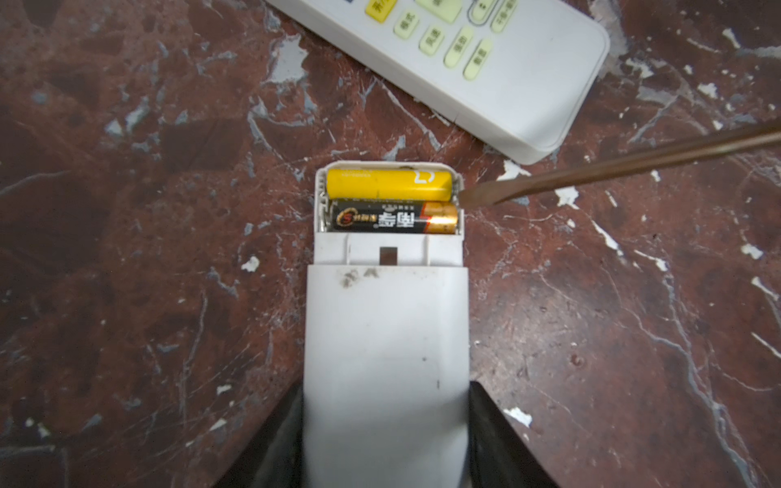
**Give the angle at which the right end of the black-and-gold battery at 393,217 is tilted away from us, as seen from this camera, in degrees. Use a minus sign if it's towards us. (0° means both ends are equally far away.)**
2

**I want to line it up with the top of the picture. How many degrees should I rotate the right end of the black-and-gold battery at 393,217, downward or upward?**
turn it up by 1 deg

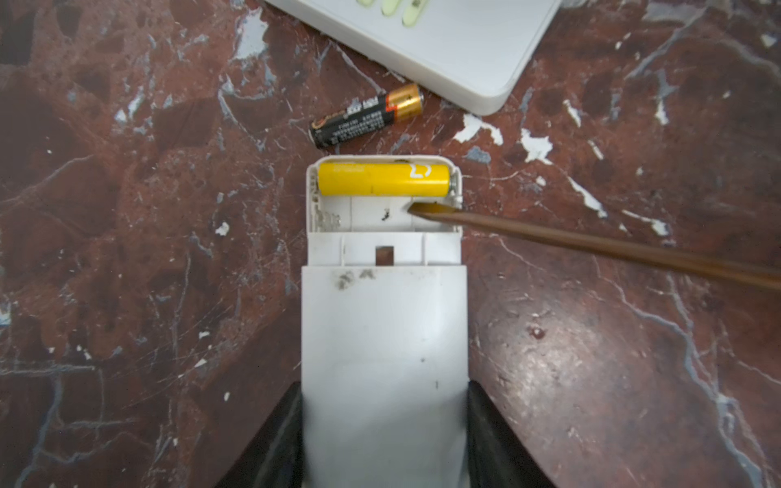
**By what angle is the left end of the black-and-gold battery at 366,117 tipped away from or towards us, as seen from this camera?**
away by 5 deg

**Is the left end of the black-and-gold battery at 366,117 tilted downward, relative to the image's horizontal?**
yep

